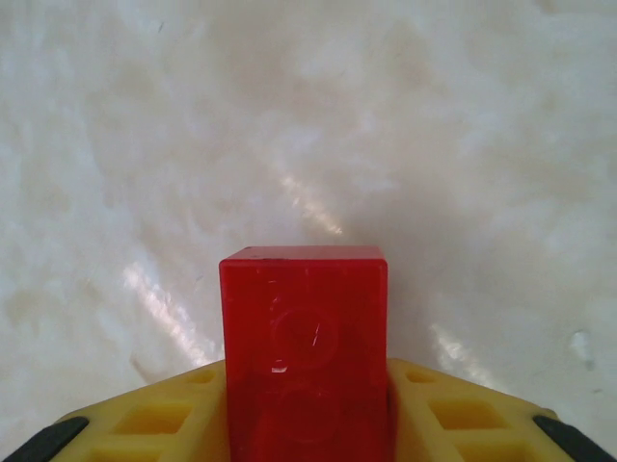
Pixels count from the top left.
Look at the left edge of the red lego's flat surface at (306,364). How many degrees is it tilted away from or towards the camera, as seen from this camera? 2 degrees away
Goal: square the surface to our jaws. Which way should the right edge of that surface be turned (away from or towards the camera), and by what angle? turn it 1 degree away from the camera
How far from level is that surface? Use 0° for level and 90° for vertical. 9 degrees
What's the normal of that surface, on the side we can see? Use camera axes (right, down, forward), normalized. (-0.02, 0.05, -1.00)
